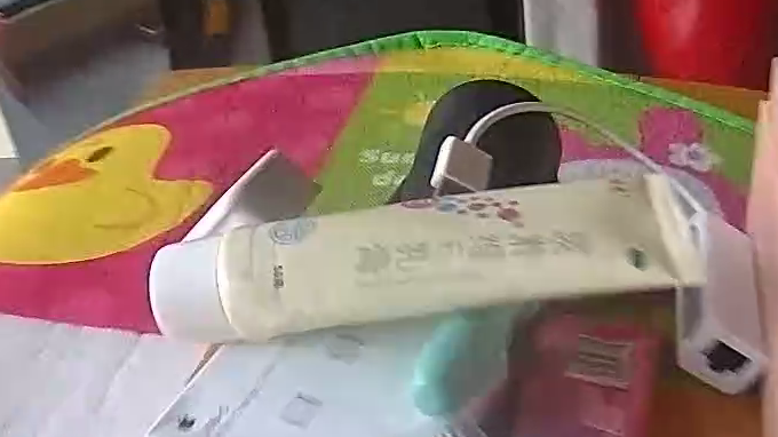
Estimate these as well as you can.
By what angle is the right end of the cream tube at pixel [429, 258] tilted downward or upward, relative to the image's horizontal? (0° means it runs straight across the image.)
up by 9°
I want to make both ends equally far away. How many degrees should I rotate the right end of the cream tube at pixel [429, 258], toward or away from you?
turn it away from me by 4°
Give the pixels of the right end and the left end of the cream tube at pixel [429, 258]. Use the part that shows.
[708, 221] and [151, 309]
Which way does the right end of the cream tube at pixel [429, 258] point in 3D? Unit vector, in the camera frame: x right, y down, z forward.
[0.98, -0.18, -0.10]
